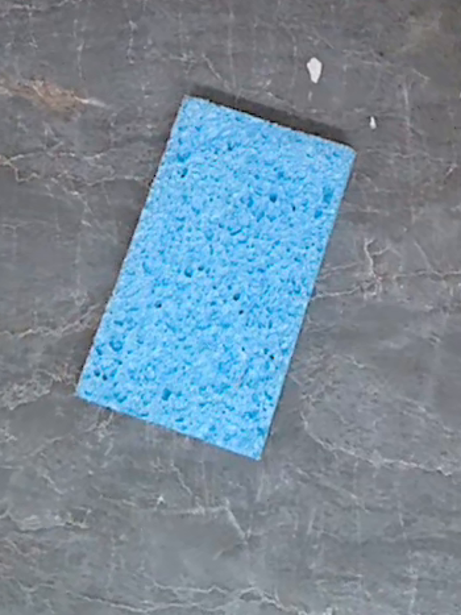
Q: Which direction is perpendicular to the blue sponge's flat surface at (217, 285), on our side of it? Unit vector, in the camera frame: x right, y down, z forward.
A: (-0.09, -0.12, -0.99)
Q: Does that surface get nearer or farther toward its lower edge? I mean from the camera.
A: nearer
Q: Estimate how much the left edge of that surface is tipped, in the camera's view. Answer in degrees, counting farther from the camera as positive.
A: 6
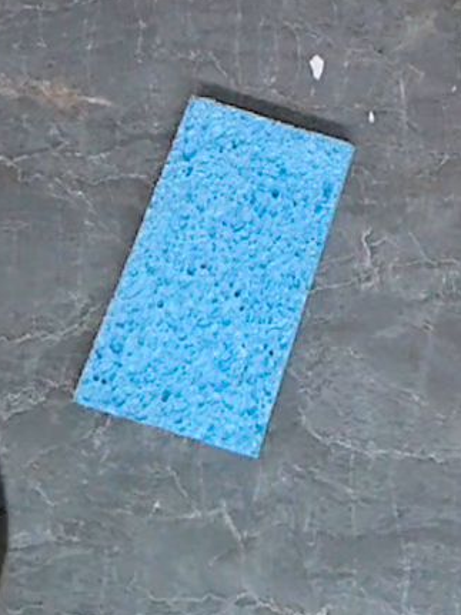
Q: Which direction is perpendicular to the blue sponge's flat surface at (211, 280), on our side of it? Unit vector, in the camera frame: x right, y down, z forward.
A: (-0.10, -0.10, -0.99)
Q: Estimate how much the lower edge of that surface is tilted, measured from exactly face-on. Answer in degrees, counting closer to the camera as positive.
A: 7
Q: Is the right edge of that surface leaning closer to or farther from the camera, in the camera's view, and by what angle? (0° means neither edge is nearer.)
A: closer to the camera by 7°
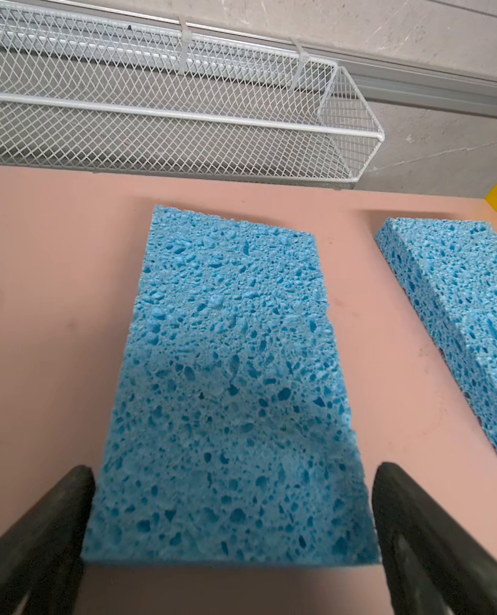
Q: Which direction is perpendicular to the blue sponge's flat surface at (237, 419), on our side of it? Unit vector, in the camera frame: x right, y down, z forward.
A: (0.20, -0.63, -0.75)
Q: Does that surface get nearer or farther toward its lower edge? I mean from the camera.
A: nearer
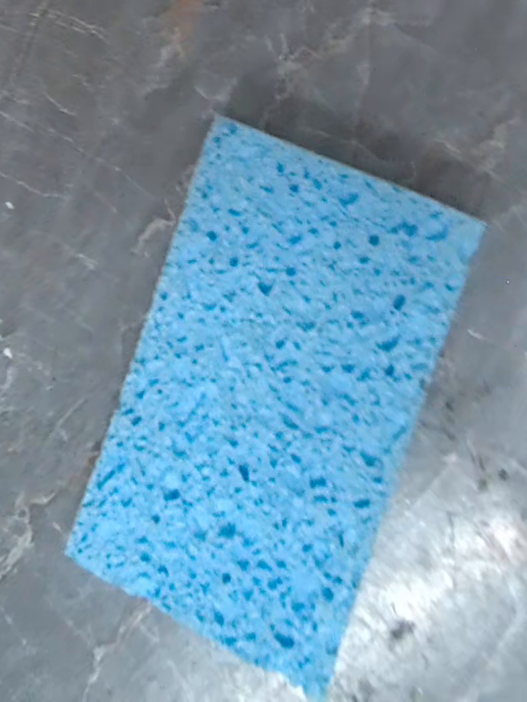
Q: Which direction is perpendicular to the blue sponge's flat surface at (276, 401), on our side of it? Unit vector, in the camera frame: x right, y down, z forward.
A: (-0.21, 0.24, -0.95)
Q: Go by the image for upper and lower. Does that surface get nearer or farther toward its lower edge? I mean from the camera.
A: farther
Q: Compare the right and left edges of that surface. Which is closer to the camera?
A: the right edge
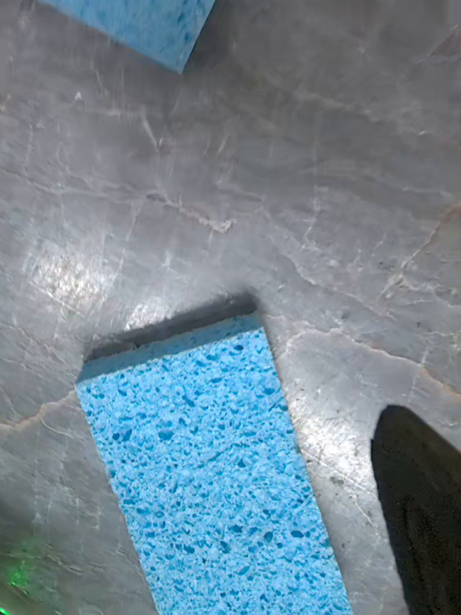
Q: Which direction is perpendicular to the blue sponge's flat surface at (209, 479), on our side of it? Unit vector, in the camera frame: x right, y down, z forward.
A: (0.08, 0.39, -0.92)
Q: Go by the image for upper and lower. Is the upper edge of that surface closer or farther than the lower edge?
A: closer
